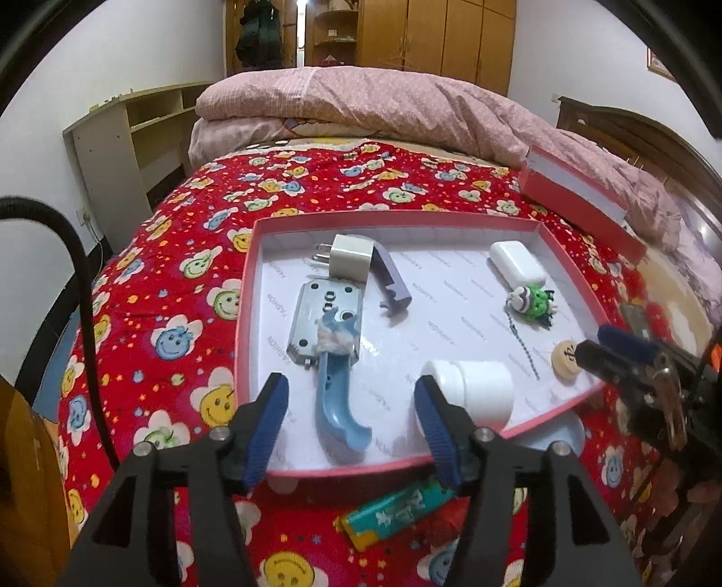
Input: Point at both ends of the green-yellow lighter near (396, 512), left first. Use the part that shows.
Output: (342, 536) and (447, 483)
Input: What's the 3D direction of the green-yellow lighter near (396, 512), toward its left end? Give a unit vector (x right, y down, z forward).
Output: x=-0.89, y=0.30, z=-0.34
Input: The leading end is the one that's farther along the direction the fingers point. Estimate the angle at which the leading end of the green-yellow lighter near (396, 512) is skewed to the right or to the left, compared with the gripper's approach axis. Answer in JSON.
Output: {"direction": "right", "degrees": 69}
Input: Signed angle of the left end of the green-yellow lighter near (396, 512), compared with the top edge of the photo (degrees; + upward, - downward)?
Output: -27
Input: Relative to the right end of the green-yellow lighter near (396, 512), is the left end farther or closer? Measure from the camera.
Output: closer
